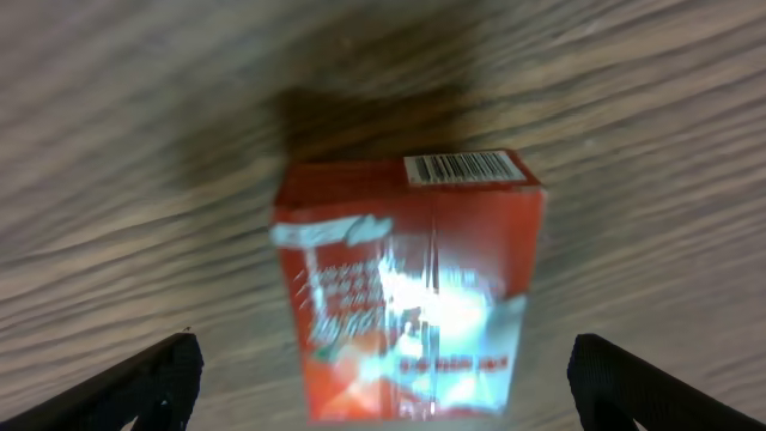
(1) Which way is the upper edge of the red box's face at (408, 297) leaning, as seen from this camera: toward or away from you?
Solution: toward
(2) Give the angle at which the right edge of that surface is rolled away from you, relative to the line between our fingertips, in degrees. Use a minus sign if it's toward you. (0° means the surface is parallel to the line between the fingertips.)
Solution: 3
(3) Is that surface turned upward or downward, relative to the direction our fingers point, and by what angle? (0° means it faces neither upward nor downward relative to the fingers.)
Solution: down by 1°
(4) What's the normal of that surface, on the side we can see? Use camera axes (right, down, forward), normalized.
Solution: x=0.06, y=0.43, z=-0.90
